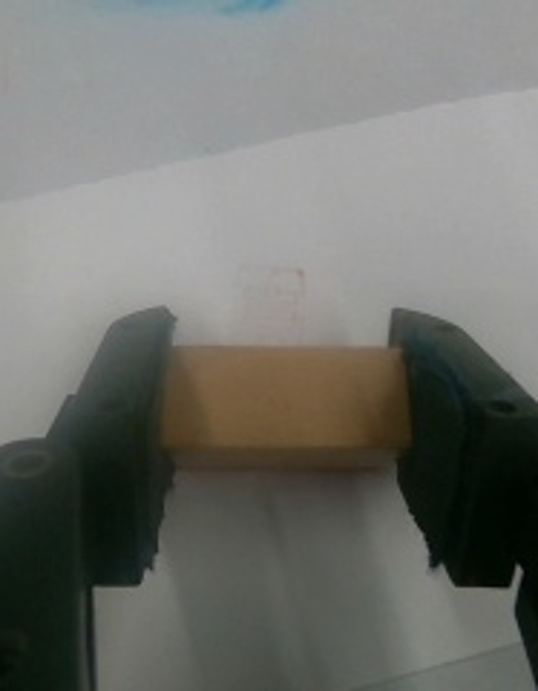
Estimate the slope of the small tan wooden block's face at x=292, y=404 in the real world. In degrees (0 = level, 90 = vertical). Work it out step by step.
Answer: Normal (right, down, forward): [0.08, -0.36, -0.93]
Up: [0.04, -0.34, -0.94]
Result: 3 degrees
